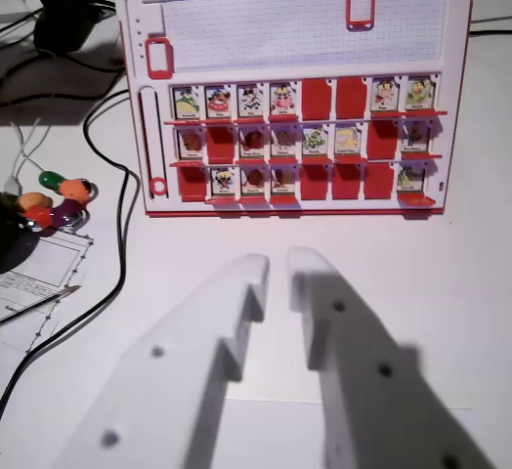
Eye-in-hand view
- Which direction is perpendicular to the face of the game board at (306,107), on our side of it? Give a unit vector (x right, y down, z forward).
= [-0.07, 0.35, -0.94]
